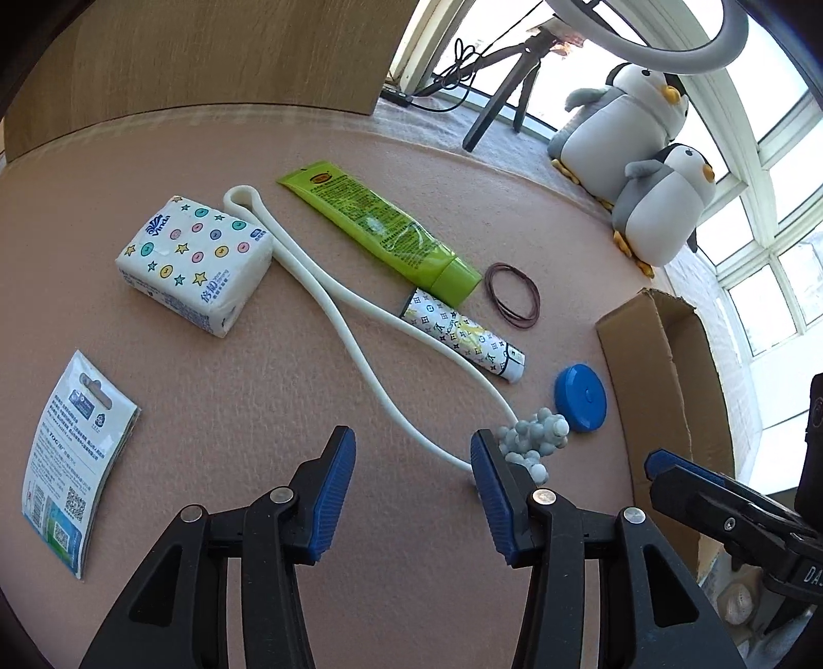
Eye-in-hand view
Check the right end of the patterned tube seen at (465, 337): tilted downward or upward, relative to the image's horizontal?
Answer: Downward.
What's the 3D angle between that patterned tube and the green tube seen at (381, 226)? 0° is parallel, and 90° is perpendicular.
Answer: 19°.
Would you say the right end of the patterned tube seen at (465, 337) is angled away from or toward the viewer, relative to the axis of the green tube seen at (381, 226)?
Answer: Away from the viewer.
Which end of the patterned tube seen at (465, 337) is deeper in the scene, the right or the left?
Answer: The right end.
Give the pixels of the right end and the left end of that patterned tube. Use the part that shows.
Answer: (523, 373) and (407, 301)
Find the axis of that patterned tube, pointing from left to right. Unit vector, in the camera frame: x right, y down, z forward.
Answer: x=0.85, y=0.51, z=0.12
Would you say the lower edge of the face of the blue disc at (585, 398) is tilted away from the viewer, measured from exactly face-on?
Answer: No.
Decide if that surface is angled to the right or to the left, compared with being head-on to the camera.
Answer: To the right.
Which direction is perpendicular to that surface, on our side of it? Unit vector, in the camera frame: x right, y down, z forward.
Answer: x=0.35, y=-0.41, z=-0.84
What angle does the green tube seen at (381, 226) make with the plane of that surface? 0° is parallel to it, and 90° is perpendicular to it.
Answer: 7°.
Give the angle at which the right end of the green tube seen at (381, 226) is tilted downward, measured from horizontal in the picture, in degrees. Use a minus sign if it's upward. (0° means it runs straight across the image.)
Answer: 37
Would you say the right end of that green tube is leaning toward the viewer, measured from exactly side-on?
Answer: Yes.
